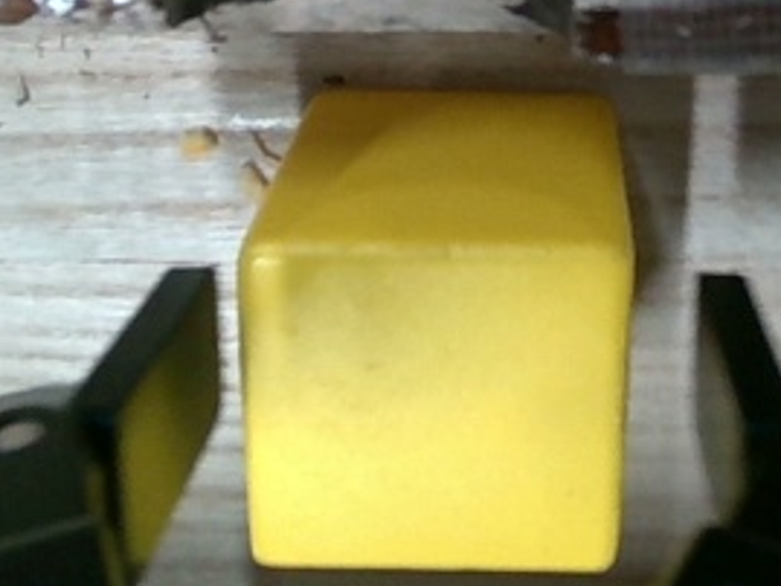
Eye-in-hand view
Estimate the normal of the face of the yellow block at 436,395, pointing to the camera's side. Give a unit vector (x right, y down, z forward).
(-0.10, 0.51, -0.86)
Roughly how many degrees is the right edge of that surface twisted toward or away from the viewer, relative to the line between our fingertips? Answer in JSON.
{"direction": "none", "degrees": 0}
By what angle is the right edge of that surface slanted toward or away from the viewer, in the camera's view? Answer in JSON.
{"direction": "toward", "degrees": 4}
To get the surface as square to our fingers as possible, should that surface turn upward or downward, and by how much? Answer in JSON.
{"turn": "up", "degrees": 5}
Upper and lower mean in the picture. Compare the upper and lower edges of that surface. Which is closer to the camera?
The upper edge
